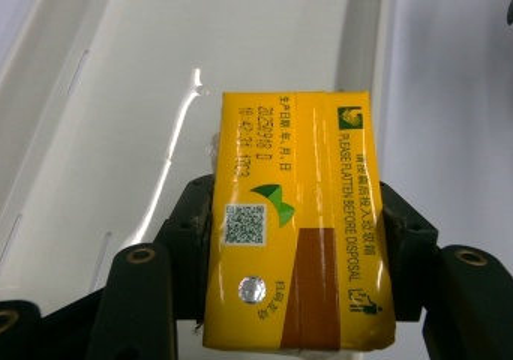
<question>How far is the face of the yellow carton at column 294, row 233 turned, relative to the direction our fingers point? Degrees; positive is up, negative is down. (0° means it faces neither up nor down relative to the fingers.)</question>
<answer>40</answer>
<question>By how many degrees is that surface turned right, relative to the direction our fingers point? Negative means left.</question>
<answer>-2</answer>
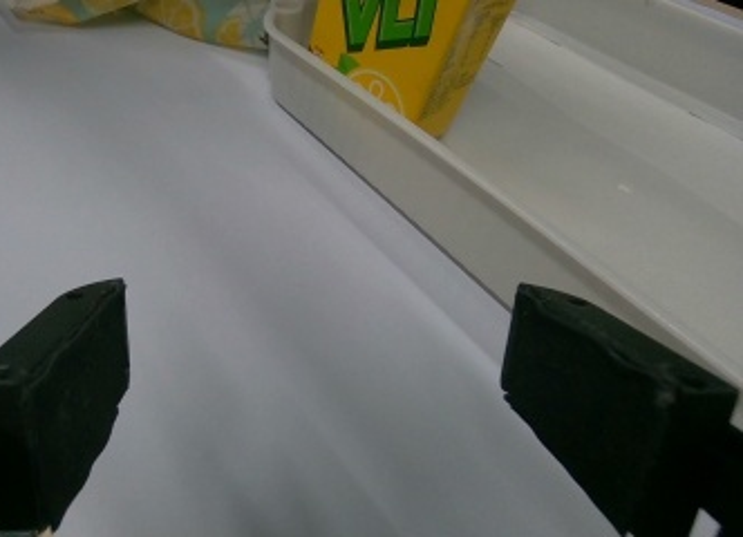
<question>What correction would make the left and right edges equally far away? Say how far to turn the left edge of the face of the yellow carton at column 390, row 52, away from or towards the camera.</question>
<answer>turn it 26° towards the camera</answer>
